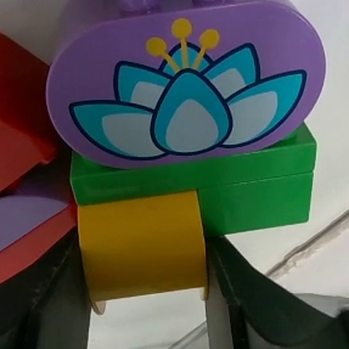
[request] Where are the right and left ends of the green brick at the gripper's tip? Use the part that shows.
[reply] x=317, y=157 and x=72, y=191
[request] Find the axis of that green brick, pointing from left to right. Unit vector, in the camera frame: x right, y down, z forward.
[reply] (0.99, -0.14, 0.01)
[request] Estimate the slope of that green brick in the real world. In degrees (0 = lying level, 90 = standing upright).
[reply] 2 degrees
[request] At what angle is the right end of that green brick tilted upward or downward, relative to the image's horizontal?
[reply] 8 degrees upward
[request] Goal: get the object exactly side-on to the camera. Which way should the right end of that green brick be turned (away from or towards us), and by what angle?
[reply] Turn it 3 degrees towards us
